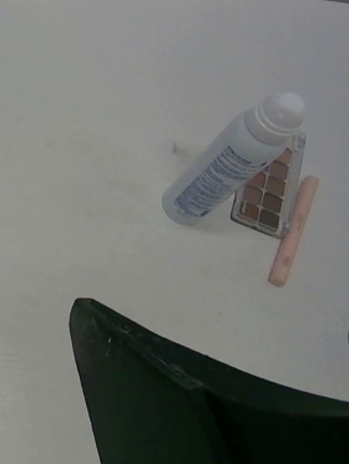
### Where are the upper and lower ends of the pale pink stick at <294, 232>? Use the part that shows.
<313, 176> and <275, 285>

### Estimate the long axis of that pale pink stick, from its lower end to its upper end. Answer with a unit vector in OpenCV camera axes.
[0.32, -0.77, 0.55]

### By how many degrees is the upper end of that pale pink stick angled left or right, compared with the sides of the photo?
Right by 20°.

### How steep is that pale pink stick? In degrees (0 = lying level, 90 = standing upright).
0°.

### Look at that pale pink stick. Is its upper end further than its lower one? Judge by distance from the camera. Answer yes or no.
Yes.

